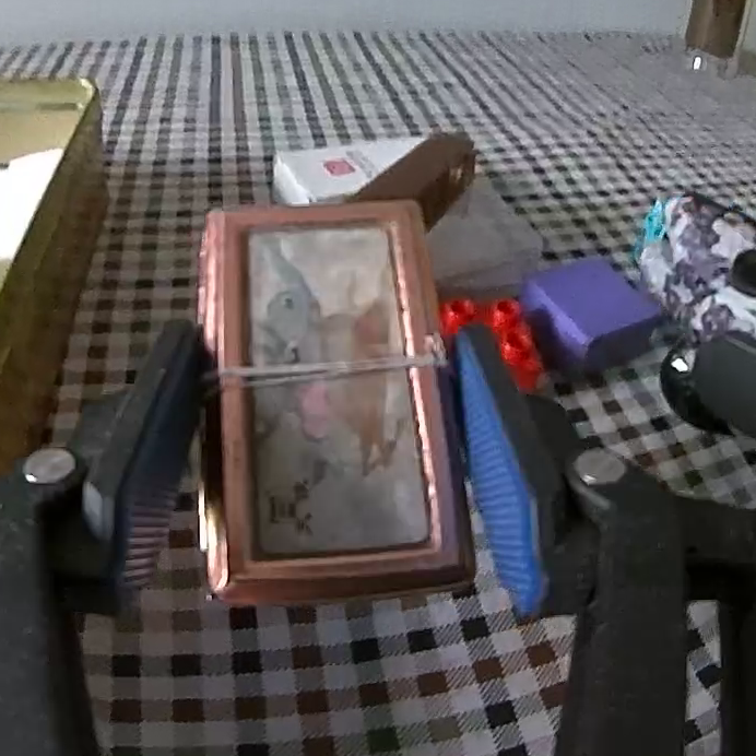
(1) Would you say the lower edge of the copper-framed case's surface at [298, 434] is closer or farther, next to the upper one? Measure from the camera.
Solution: Closer.
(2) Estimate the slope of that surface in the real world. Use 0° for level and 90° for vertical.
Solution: 27 deg.
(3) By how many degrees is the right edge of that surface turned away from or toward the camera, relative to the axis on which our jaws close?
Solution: Away by 4 deg.
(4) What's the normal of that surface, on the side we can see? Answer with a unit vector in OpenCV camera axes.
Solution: x=0.16, y=-0.28, z=-0.95
